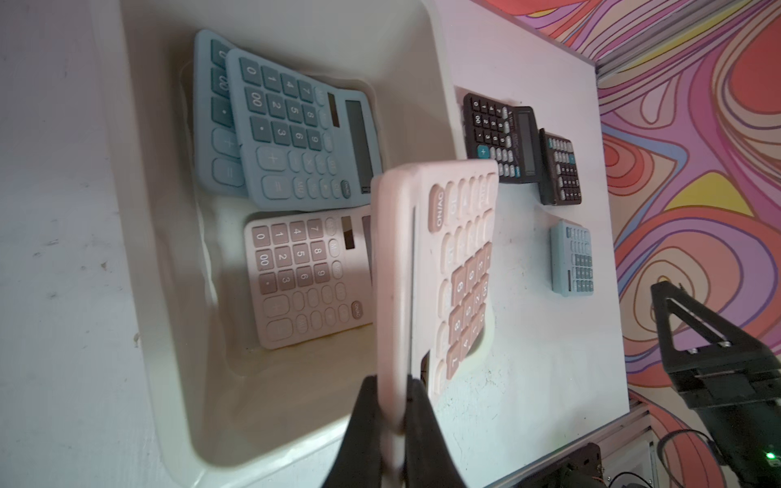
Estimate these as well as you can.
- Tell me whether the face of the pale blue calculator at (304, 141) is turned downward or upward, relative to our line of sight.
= up
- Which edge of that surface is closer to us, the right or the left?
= left
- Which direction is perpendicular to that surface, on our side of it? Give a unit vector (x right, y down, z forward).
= (0.78, -0.12, -0.62)
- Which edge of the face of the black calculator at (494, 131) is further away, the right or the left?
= right
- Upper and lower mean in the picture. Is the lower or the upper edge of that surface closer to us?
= lower
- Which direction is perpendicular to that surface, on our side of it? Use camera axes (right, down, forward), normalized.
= (0.49, -0.10, -0.87)
